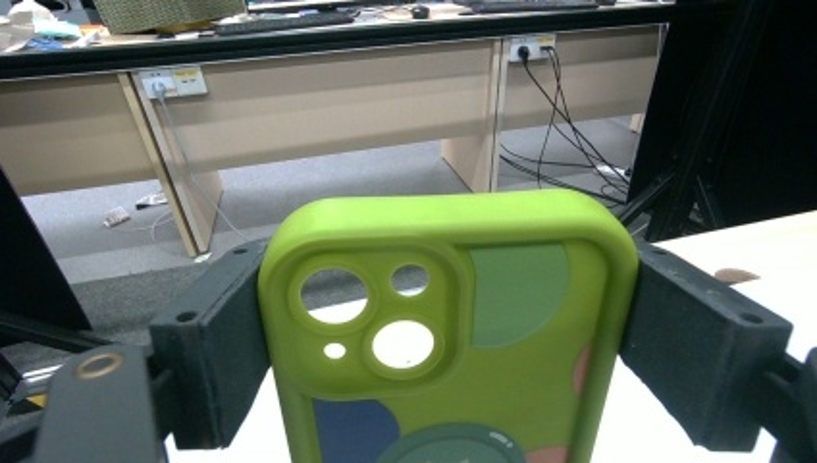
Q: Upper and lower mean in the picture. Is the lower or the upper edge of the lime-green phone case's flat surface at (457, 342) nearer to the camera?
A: Upper
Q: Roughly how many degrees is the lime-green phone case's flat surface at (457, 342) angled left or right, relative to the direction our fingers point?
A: 3° right
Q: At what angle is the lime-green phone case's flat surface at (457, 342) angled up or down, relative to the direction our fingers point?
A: 0°
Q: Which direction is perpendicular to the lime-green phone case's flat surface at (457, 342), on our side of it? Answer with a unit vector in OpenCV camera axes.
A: (0.06, 0.30, -0.95)
